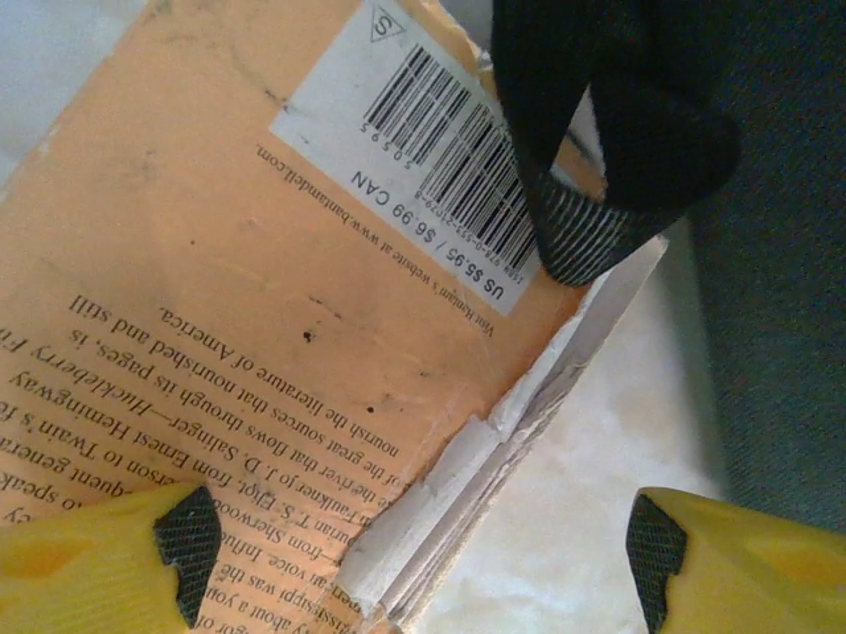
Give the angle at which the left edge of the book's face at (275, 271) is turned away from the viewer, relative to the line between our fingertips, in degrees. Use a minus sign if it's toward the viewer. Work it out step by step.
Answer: Normal (right, down, forward): (0.31, 0.10, -0.95)
Line between the fingertips: (1.00, 0.01, 0.01)
Result: -17
